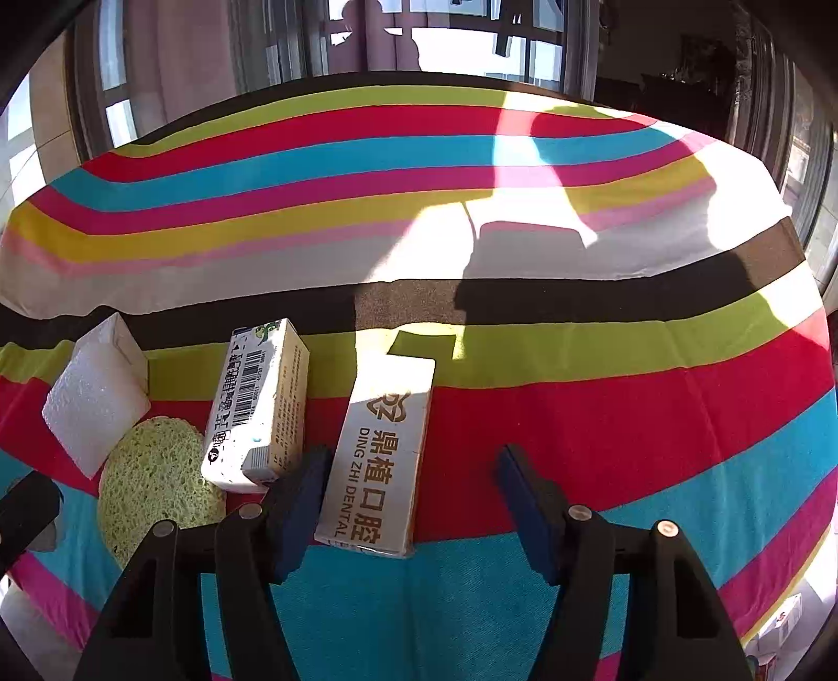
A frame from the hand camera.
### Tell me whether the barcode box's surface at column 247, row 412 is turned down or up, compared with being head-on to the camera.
Up

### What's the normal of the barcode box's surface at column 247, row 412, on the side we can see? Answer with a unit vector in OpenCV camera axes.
(-0.03, -0.67, -0.75)

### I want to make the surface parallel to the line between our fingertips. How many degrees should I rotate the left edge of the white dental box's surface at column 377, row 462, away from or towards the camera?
Turn it 1° towards the camera

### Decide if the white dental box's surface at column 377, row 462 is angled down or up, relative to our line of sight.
Up

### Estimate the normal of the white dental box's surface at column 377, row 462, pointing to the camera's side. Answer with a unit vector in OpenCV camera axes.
(0.00, -0.65, -0.76)

